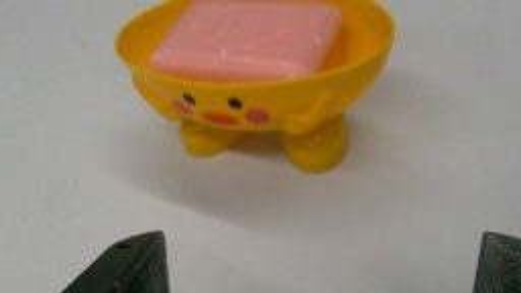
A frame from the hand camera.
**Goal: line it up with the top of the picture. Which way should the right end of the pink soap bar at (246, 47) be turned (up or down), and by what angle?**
turn it down by 3°

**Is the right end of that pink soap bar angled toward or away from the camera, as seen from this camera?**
toward

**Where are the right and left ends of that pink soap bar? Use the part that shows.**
(341, 43) and (149, 52)

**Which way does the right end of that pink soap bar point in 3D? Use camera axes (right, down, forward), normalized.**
x=0.97, y=-0.01, z=-0.24

